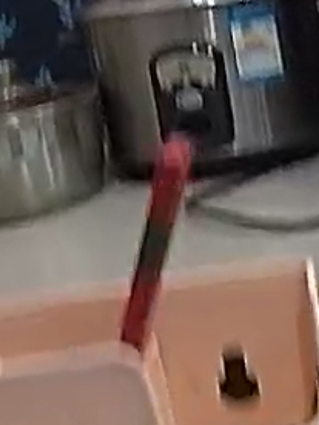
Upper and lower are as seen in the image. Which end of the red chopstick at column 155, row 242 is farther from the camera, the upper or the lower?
lower
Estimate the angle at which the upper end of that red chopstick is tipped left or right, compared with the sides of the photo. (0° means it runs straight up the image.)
right by 14°
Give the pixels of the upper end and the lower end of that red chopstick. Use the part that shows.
column 182, row 136 and column 130, row 348
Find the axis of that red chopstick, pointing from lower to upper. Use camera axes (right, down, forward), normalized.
x=0.19, y=-0.81, z=-0.56
